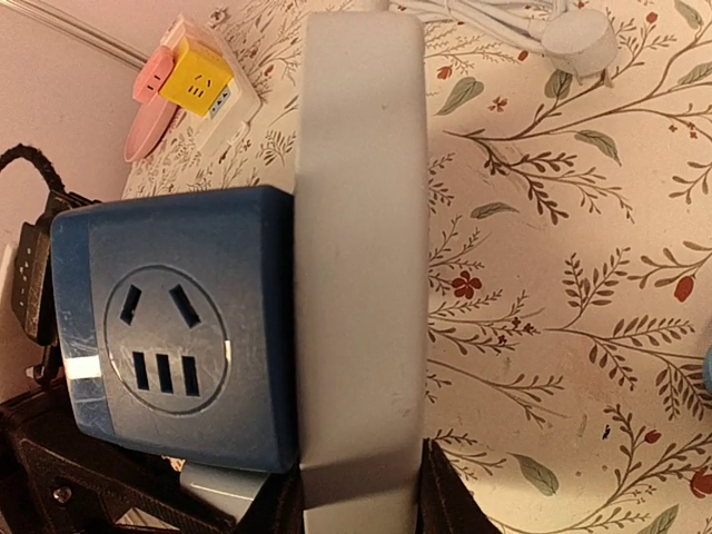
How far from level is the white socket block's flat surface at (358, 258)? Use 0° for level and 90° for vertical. 40 degrees
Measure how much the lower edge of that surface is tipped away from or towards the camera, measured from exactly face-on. 0 degrees
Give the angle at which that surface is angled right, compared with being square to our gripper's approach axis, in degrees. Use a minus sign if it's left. -1
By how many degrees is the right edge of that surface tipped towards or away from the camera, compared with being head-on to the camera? Towards by 1 degree
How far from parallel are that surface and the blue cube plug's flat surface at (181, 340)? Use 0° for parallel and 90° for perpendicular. 3 degrees
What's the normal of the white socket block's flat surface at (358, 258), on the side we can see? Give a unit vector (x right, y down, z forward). (-0.03, 0.02, -1.00)
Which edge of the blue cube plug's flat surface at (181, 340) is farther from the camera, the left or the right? Left
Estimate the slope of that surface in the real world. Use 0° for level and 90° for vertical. 38 degrees
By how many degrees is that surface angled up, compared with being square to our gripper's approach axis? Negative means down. 23
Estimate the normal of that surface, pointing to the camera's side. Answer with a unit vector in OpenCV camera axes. (-0.08, 0.05, -1.00)
